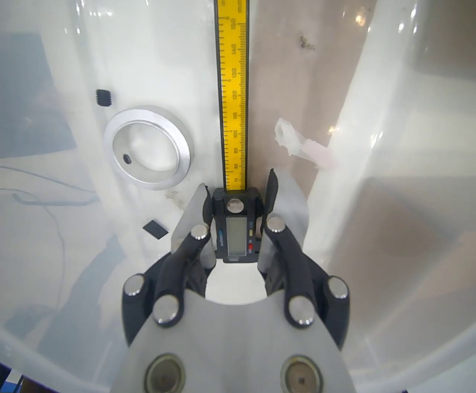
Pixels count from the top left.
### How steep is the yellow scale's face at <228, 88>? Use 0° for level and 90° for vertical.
1°

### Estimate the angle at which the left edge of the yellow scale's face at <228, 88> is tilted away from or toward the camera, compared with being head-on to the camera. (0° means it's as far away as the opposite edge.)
1° toward the camera

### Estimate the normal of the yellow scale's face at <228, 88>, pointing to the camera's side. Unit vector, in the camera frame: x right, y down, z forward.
x=0.06, y=0.54, z=-0.84

